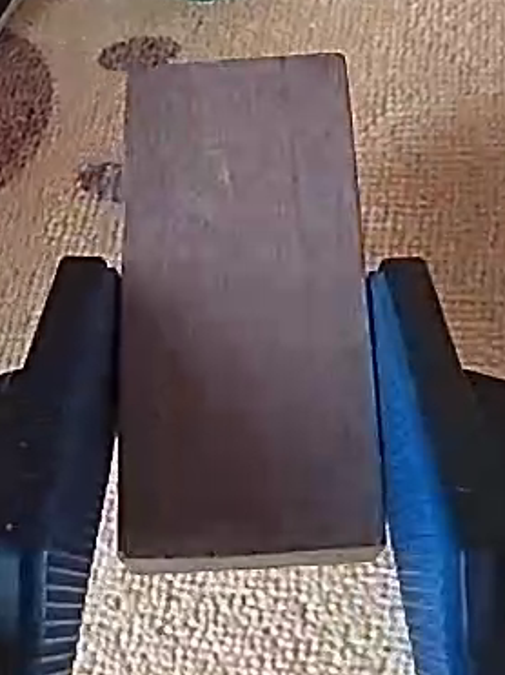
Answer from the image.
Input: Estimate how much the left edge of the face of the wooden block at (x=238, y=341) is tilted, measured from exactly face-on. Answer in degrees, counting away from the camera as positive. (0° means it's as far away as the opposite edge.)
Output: 1
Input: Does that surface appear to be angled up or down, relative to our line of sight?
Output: Up
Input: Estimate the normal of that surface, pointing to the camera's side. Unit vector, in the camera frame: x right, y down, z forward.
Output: x=-0.01, y=-0.38, z=-0.93
